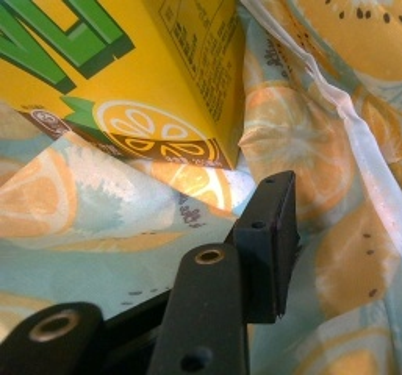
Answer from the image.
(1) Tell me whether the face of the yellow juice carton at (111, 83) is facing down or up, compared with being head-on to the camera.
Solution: Down.
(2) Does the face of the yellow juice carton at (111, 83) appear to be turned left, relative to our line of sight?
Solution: Yes.
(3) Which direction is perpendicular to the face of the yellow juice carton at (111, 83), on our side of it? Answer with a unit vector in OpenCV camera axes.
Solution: [-0.29, 0.86, -0.43]
